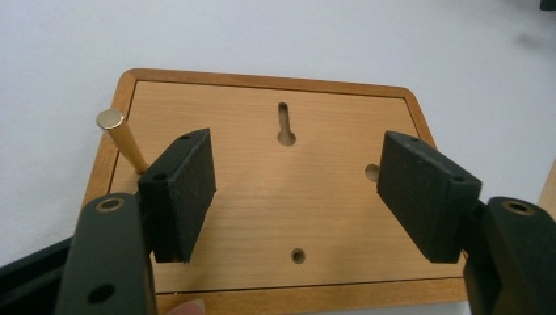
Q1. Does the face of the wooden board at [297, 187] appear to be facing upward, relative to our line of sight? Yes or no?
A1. Yes

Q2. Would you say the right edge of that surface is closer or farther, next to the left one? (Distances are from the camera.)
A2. Farther

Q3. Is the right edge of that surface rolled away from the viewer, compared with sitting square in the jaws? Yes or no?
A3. Yes

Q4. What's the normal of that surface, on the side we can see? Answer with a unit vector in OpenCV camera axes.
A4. x=0.15, y=-0.49, z=-0.86

